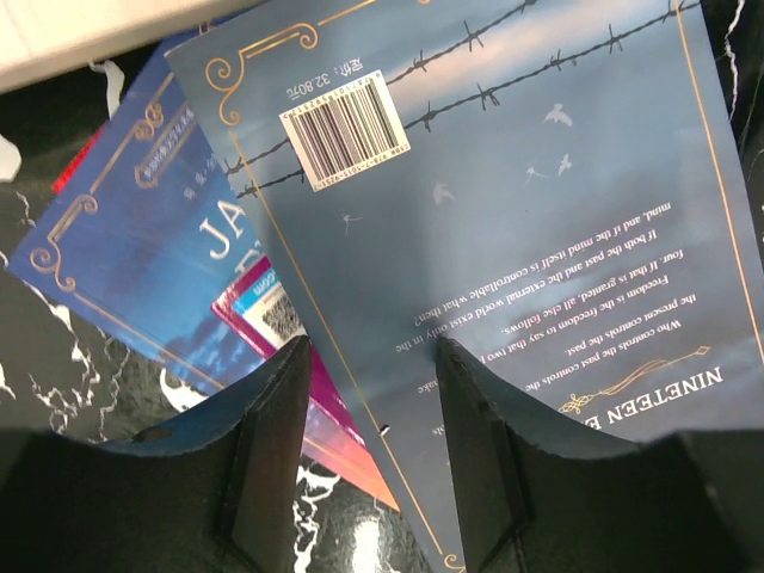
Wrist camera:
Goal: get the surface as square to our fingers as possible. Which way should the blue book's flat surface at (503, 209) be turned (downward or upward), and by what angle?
Turn it 35° downward
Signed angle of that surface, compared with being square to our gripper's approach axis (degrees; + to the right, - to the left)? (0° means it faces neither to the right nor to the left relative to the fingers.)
6
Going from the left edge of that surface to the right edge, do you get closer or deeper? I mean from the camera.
Deeper
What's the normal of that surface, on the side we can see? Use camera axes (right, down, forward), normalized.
(0.08, 0.24, -0.97)
